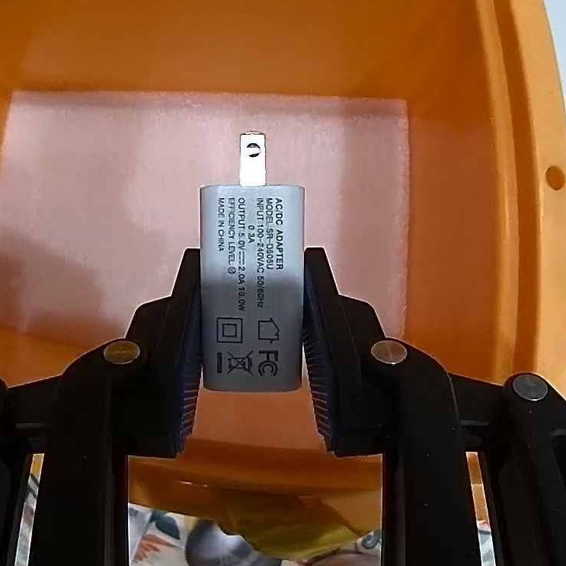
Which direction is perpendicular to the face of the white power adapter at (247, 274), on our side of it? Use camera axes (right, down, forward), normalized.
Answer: x=0.01, y=-0.01, z=-1.00
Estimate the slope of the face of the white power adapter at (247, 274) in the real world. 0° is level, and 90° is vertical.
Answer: 0°.
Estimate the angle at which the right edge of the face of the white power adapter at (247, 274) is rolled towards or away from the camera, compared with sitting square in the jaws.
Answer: Towards by 3°.
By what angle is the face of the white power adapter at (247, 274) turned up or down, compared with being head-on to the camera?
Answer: Up by 1°.
